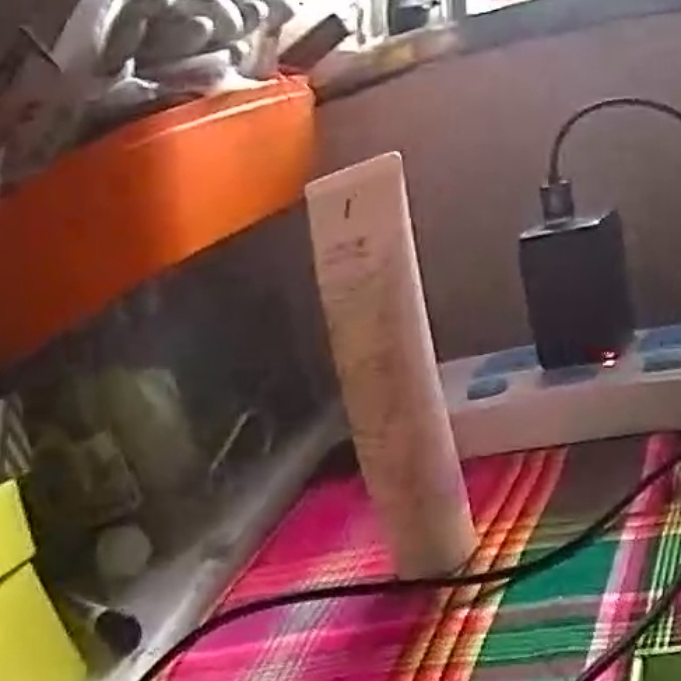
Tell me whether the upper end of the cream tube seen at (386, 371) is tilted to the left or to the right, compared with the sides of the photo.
Left
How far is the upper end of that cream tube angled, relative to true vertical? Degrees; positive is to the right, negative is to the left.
2
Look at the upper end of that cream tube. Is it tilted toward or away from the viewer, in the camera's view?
Toward
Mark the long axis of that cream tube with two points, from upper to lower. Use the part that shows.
(352, 164) and (440, 576)
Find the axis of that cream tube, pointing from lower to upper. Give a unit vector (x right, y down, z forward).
x=-0.28, y=-0.95, z=-0.13
